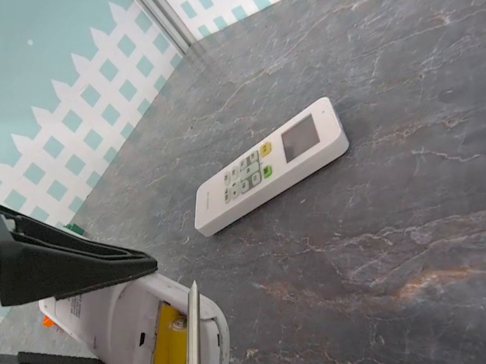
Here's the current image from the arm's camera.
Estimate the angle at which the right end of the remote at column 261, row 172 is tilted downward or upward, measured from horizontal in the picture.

35 deg up

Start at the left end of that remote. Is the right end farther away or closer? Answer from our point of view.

Closer

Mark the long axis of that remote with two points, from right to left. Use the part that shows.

column 340, row 117 and column 191, row 220

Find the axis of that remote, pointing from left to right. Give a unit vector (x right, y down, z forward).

x=0.79, y=-0.51, z=-0.32

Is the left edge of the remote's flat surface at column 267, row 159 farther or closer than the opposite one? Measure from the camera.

Farther

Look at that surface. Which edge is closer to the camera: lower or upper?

Lower

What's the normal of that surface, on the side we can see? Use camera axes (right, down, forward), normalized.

x=-0.60, y=-0.60, z=-0.53

